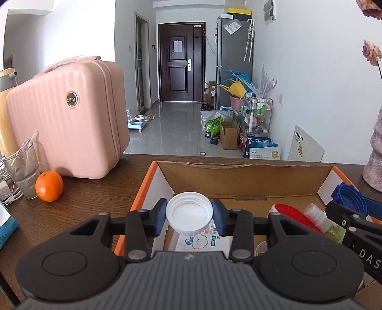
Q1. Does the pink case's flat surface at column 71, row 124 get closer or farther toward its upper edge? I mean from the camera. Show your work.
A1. Normal (right, down, forward): x=-0.01, y=0.49, z=-0.87
Result: Closer

